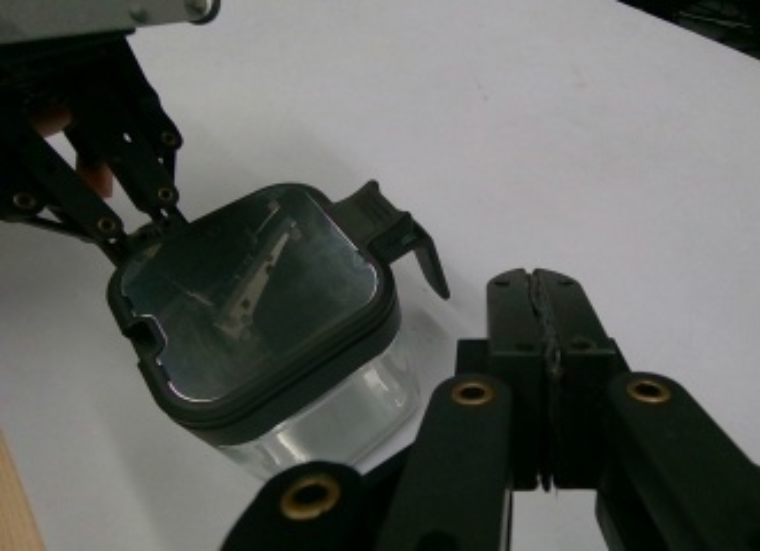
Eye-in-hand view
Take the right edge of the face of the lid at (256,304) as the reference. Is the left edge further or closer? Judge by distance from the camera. further
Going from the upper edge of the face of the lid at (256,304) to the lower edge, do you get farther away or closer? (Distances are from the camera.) closer
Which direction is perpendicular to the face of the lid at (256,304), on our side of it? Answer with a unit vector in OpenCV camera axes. x=-0.18, y=-0.58, z=-0.80
